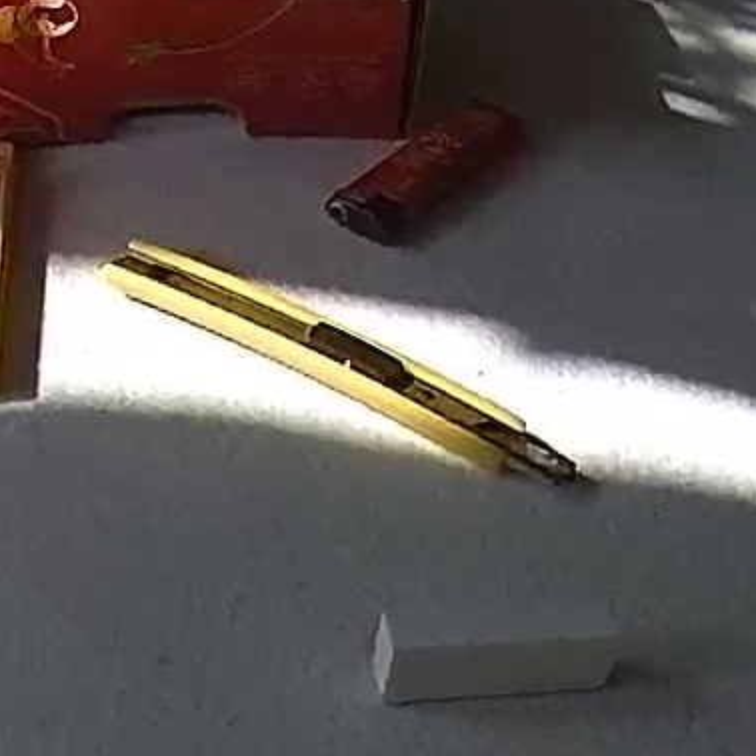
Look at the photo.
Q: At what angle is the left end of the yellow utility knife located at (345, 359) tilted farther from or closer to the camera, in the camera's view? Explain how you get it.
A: Ends: left (107, 252); right (572, 486)
Axis, right to left (right, down, forward): [-0.86, -0.46, 0.23]
Result: 15 deg farther
